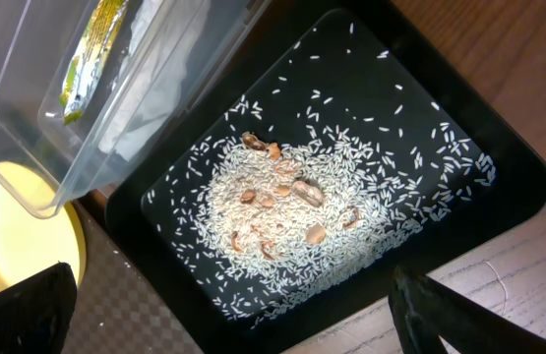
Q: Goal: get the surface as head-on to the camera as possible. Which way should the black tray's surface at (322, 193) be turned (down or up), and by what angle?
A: turn it 13 degrees up
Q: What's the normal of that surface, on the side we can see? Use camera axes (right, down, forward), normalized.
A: x=-0.22, y=0.18, z=-0.96
